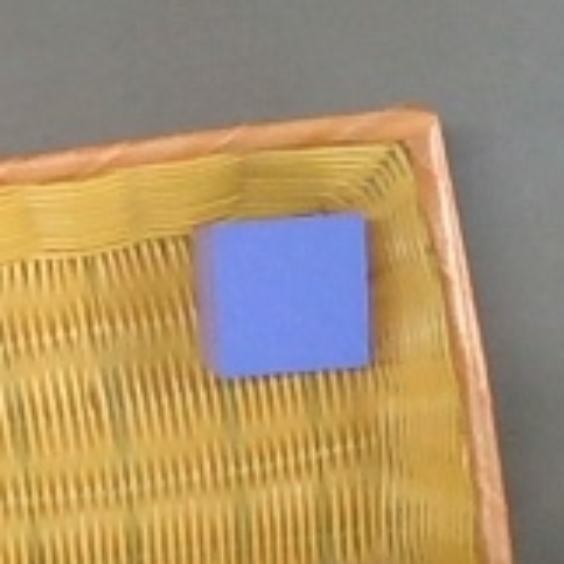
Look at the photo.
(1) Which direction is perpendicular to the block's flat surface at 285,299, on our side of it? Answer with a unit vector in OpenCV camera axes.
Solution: x=0.13, y=-0.02, z=-0.99
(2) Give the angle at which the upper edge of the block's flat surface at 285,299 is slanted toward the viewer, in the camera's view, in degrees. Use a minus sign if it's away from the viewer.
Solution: 0
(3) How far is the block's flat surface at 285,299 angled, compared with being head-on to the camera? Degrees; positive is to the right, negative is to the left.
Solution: 8
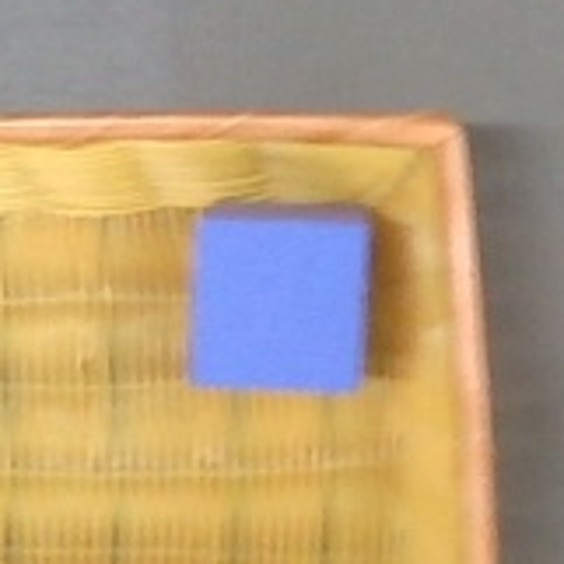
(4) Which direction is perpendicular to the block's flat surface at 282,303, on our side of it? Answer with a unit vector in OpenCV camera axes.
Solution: x=-0.11, y=0.11, z=-0.99
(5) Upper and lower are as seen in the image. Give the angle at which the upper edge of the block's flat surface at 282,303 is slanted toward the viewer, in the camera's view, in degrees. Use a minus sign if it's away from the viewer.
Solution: 7
